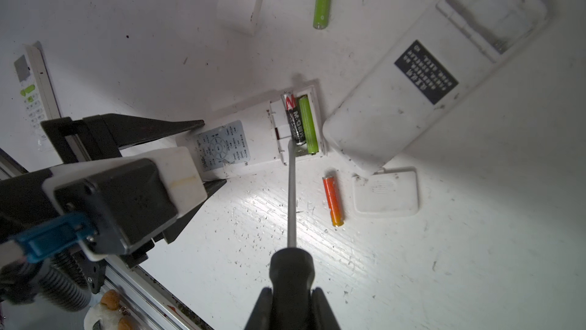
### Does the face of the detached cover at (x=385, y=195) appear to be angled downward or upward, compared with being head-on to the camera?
downward

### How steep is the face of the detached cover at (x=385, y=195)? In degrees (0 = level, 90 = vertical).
1°

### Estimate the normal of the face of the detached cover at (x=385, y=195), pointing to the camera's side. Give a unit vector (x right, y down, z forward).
(-0.33, 0.12, -0.94)

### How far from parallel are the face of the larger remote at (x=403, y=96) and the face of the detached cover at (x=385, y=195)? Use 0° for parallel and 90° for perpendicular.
2°

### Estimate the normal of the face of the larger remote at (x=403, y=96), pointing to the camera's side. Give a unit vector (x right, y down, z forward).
(-0.34, 0.14, -0.93)

